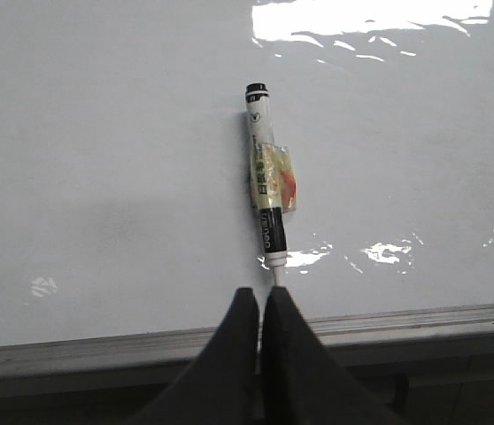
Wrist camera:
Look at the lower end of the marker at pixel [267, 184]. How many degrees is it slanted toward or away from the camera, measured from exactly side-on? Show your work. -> Ends: lower [278, 284]; upper [255, 83]
Axis, upper to lower (right, down, forward): x=0.11, y=0.99, z=0.00
Result: 4 deg toward the camera
